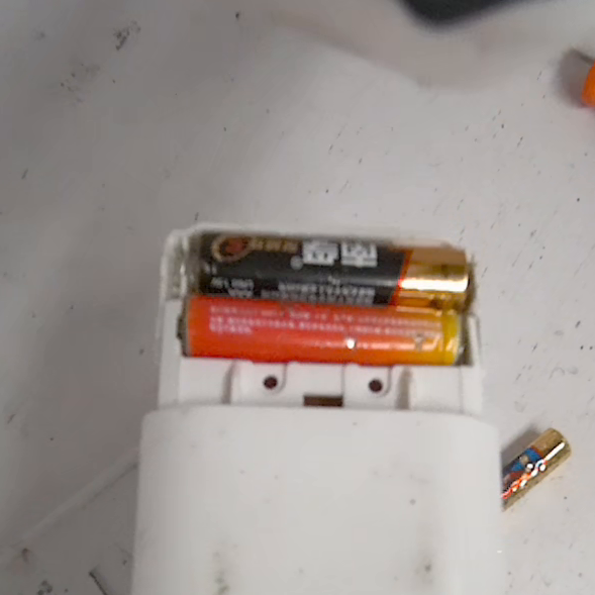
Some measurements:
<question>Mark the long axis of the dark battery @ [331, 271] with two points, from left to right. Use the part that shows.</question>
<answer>[190, 264] and [472, 279]</answer>
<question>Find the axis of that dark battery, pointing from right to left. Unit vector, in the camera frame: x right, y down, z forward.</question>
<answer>[-1.00, -0.04, -0.04]</answer>
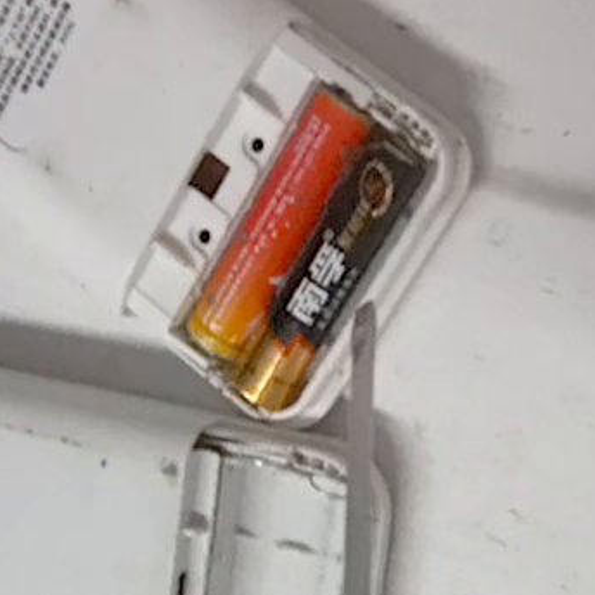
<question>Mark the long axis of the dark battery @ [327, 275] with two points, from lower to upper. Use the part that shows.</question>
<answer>[252, 409] and [402, 142]</answer>
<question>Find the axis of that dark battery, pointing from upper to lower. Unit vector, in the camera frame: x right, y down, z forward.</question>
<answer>[-0.50, 0.84, 0.23]</answer>
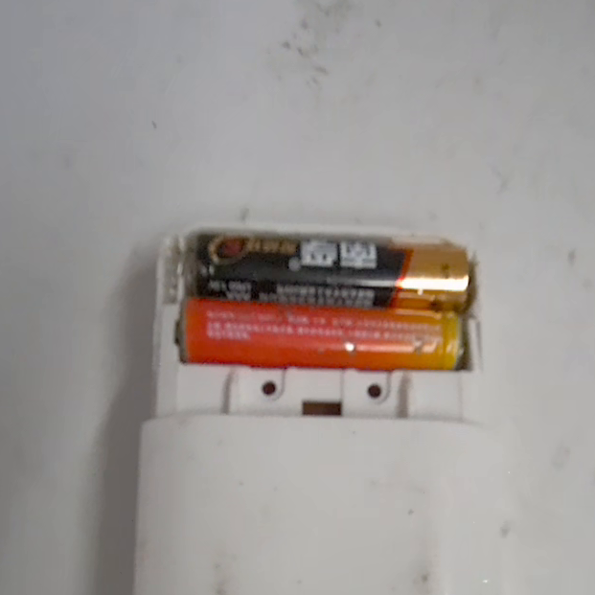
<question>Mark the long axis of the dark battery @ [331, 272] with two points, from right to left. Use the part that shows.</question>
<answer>[473, 277] and [190, 266]</answer>
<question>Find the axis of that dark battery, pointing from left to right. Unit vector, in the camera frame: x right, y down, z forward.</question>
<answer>[1.00, 0.03, -0.08]</answer>
